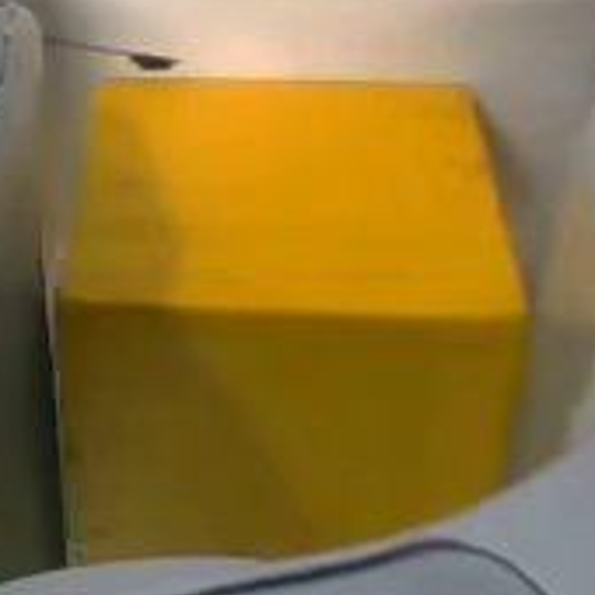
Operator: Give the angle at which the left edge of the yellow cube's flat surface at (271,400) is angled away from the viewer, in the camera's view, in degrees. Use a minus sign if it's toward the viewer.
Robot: -2
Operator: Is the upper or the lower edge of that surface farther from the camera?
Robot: The lower edge.
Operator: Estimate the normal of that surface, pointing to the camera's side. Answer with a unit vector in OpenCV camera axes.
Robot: (0.04, 0.55, -0.84)
